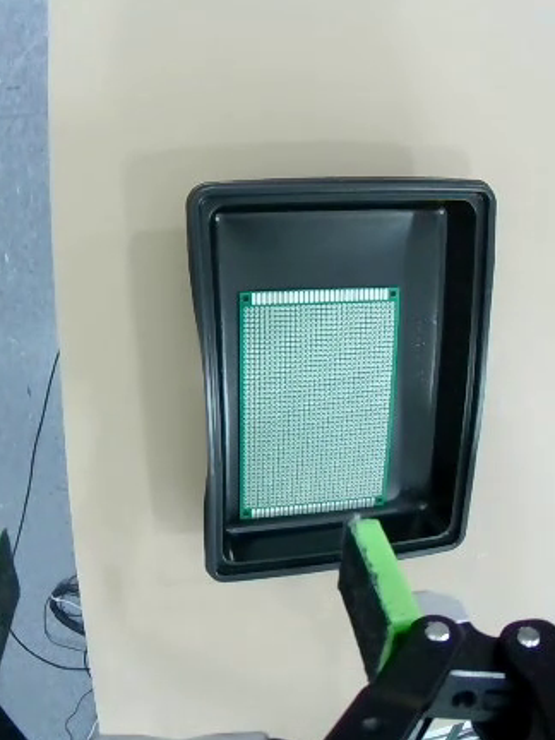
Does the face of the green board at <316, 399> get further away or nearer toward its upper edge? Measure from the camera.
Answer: Nearer
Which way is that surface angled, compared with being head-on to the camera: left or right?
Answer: Right
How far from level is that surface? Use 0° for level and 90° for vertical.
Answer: 1°
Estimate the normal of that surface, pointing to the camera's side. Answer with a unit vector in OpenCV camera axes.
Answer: x=0.27, y=0.27, z=-0.93
